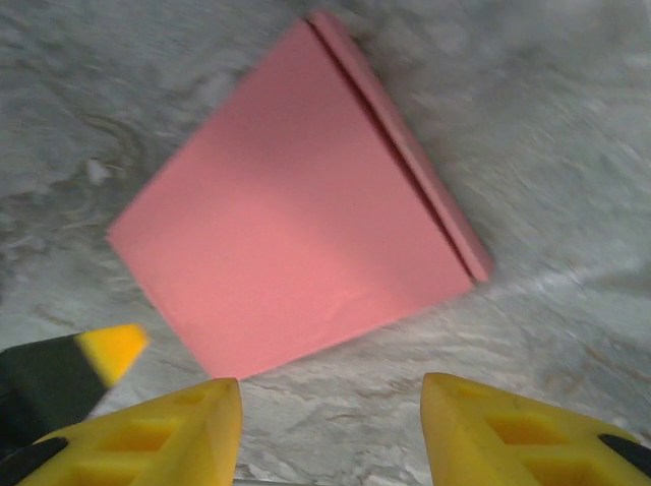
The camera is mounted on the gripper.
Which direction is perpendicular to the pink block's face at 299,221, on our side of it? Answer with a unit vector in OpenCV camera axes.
x=-0.41, y=0.35, z=-0.84

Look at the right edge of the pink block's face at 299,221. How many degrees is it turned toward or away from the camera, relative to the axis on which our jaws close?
toward the camera by 24 deg

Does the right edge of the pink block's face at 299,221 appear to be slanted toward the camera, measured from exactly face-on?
yep

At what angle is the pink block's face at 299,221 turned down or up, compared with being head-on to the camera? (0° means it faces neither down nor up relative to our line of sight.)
down by 20 deg

